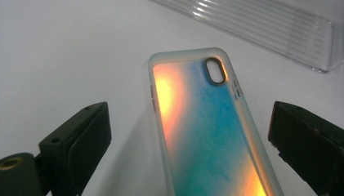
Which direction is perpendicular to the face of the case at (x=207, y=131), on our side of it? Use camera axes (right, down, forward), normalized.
(0.10, -0.46, -0.88)

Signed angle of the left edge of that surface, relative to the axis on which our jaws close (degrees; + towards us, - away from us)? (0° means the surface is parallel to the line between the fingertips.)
6

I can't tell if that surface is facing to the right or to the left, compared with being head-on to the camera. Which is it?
To the right

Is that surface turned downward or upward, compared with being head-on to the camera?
Upward

